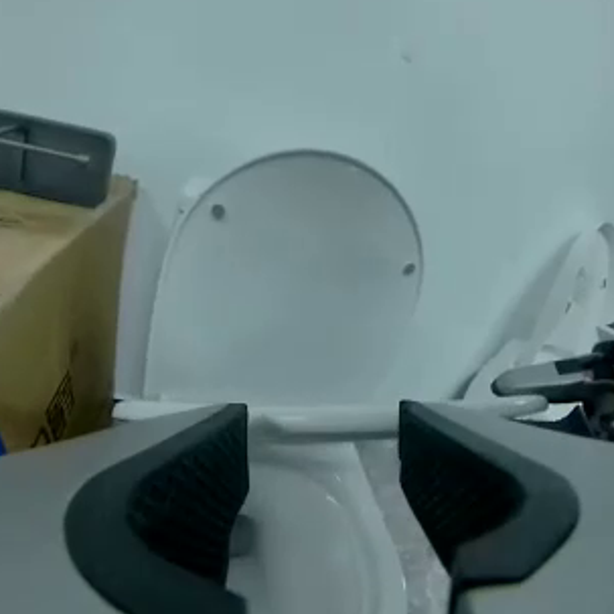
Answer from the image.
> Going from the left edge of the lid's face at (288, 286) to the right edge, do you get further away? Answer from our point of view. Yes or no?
Yes.
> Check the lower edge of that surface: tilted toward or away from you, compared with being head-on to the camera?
Away.
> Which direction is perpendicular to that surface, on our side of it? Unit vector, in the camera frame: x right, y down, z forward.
[0.24, 0.47, -0.85]
